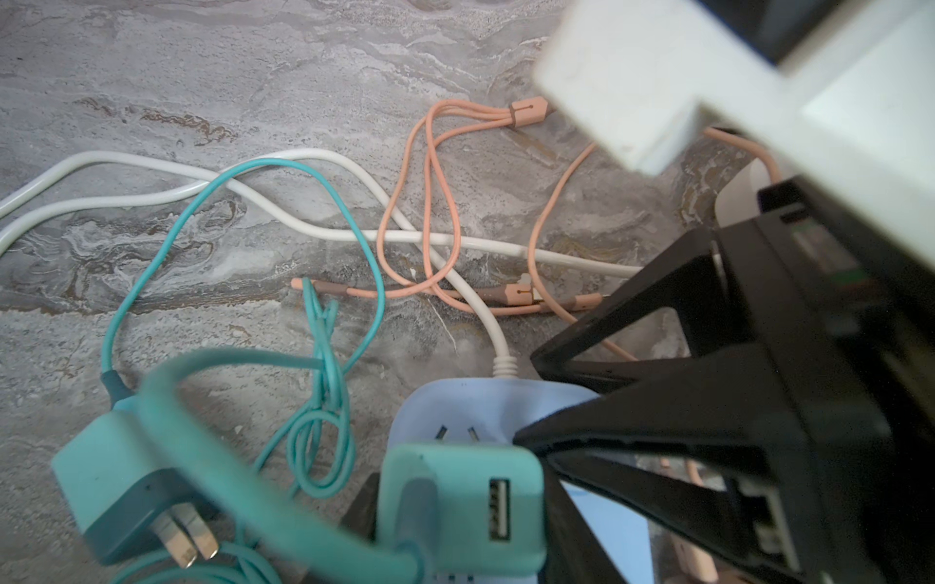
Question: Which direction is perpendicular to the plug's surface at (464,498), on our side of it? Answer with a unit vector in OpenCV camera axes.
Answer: [0.10, -0.36, -0.93]

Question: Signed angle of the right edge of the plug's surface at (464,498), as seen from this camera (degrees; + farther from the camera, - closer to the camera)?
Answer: 5

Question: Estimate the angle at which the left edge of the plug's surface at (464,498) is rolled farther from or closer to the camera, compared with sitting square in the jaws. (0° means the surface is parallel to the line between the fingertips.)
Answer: 4 deg closer

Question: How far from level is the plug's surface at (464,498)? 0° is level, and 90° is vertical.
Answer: 5 deg

